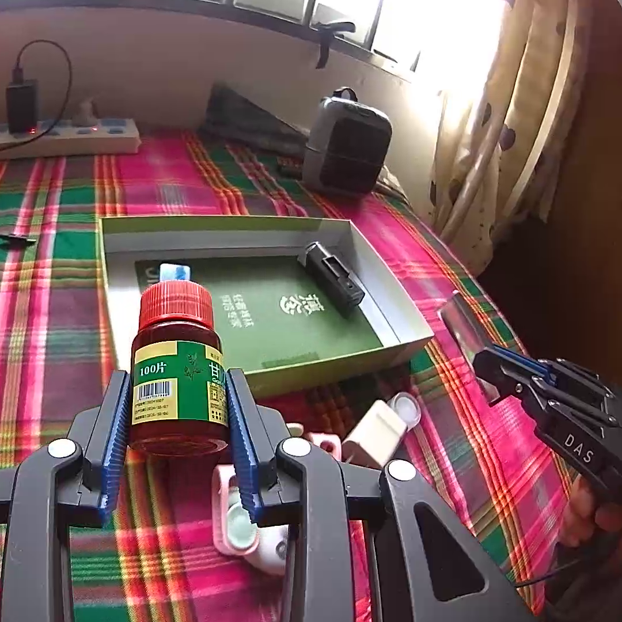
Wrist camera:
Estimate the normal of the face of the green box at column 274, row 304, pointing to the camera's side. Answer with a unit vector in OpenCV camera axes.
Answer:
(0.40, -0.65, -0.65)
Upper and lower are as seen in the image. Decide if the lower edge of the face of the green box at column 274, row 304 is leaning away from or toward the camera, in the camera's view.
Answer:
toward the camera
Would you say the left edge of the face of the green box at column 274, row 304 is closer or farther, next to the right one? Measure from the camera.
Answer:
closer
